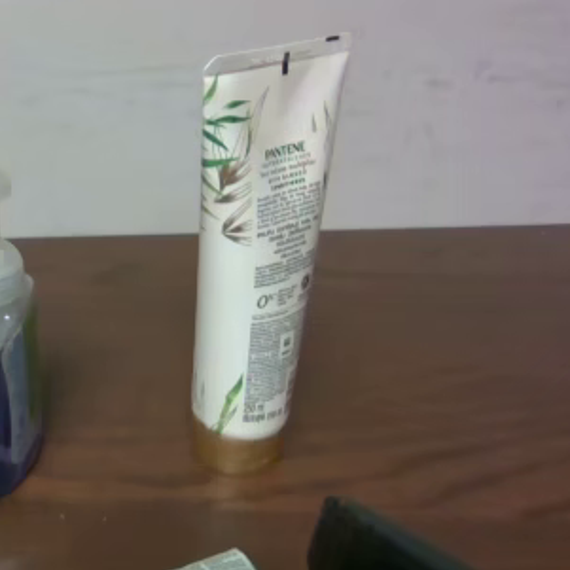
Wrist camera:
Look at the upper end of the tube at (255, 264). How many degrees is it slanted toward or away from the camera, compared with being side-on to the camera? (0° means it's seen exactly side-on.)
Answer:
25° toward the camera.
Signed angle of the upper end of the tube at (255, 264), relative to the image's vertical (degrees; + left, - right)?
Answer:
-7
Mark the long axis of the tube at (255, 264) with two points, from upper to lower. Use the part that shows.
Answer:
(282, 37) and (228, 473)
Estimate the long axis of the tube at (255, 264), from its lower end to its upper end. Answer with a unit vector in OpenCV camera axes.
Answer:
(0.12, -0.91, -0.40)
